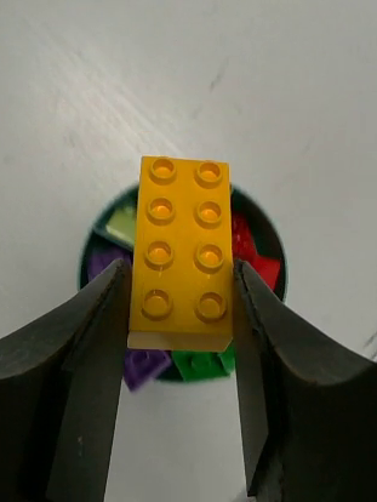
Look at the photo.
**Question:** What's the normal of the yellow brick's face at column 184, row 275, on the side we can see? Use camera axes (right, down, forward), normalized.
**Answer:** (0.12, -0.46, -0.88)

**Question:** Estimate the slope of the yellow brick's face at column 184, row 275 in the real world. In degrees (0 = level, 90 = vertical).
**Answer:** 30°

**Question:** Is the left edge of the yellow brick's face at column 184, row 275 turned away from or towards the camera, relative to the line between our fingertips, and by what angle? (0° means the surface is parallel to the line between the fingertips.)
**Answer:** 8° towards

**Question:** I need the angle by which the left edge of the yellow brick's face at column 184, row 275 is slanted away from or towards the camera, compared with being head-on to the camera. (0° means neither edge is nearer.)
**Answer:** 7° towards

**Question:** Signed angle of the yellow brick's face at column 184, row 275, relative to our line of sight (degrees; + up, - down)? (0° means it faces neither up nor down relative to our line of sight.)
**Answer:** 25

